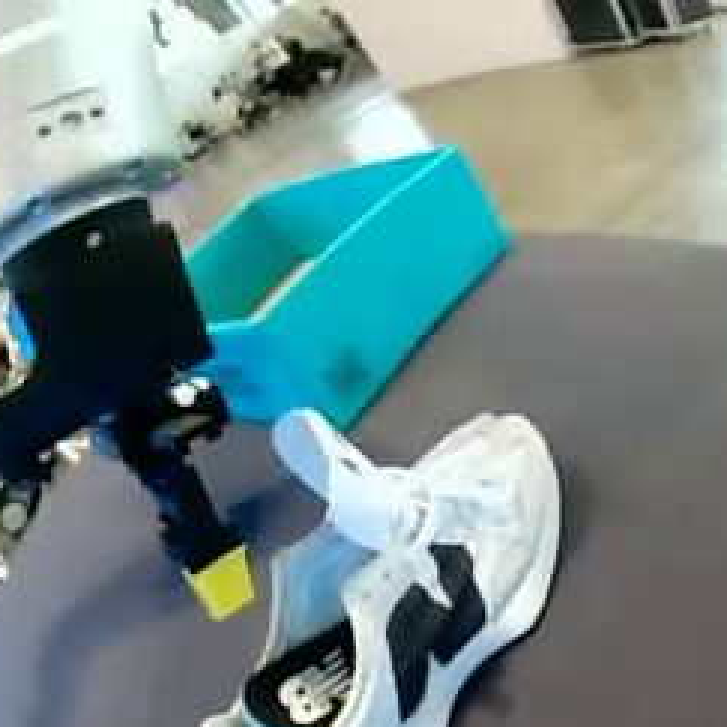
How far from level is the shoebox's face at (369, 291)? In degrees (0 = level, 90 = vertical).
90°
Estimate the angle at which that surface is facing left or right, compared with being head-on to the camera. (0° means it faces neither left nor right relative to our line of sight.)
41° right
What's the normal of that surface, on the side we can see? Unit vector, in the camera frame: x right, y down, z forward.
[0.65, 0.05, -0.76]
